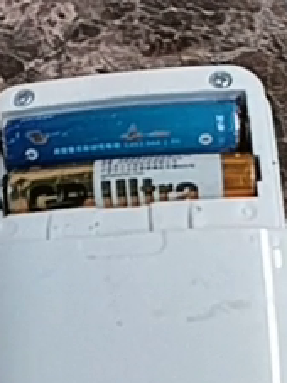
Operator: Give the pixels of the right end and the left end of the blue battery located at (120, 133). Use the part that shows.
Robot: (239, 123) and (2, 149)
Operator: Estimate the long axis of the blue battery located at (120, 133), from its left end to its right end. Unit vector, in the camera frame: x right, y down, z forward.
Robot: [0.99, -0.10, -0.05]
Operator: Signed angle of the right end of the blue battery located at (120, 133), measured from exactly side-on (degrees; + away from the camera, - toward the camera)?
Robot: -5
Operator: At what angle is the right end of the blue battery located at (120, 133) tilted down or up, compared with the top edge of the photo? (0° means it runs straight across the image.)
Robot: 6 degrees up
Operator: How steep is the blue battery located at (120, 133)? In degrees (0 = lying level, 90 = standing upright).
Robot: 0 degrees
